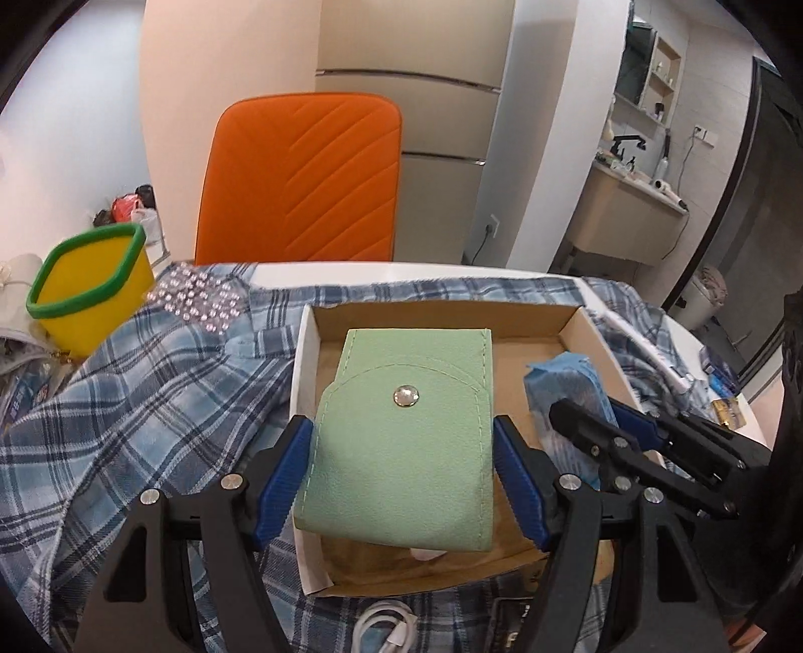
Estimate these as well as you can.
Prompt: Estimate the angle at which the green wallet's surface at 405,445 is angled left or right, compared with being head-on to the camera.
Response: left by 5 degrees

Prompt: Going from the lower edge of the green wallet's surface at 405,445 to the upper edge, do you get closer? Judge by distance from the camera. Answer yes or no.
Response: no

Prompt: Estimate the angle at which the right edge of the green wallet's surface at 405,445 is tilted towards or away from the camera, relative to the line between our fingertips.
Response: towards by 6 degrees

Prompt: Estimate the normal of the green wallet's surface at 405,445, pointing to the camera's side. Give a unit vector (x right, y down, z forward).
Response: x=-0.09, y=-0.64, z=-0.76

